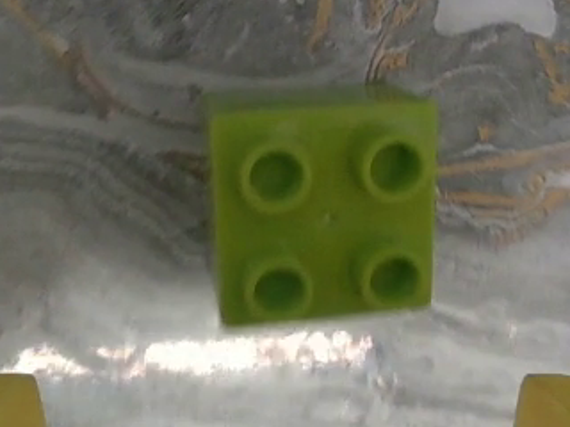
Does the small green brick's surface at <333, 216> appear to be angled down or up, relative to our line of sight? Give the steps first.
Normal (right, down, forward): (0.17, 0.28, -0.95)
Result: Down
